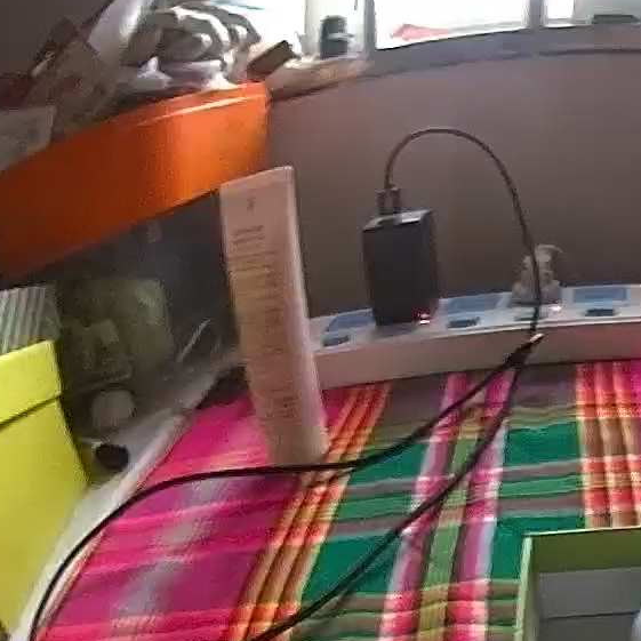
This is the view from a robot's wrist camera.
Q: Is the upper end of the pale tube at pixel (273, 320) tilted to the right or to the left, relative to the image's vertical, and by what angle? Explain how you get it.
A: Ends: upper (254, 173); lower (304, 466)
Result: Left by 10°.
